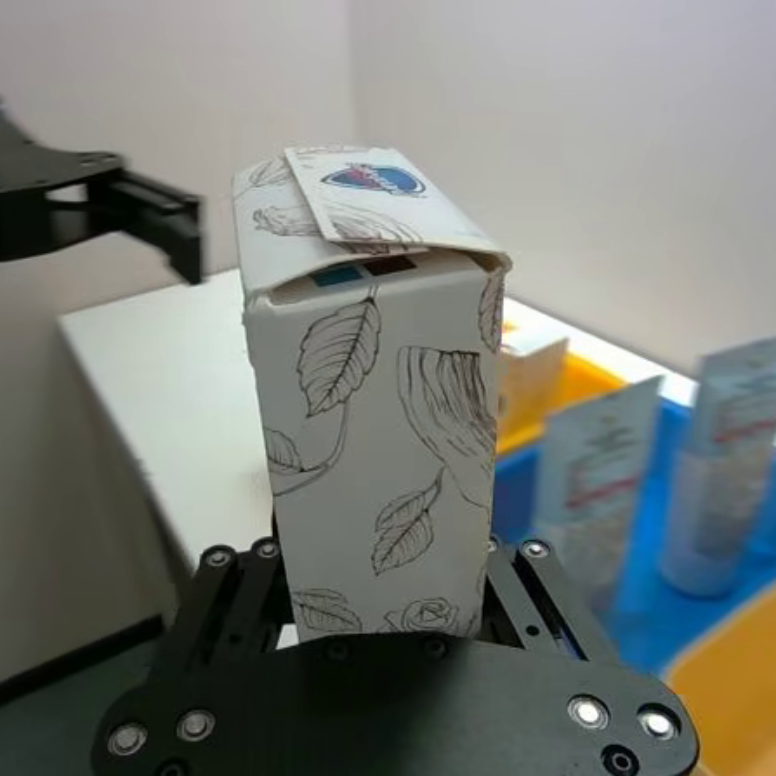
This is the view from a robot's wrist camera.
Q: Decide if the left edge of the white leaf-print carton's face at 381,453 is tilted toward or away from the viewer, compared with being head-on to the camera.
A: Toward the viewer.
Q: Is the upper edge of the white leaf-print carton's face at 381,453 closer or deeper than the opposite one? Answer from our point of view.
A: Closer.
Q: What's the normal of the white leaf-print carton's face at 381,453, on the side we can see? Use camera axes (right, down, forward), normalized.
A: x=0.22, y=0.47, z=-0.86
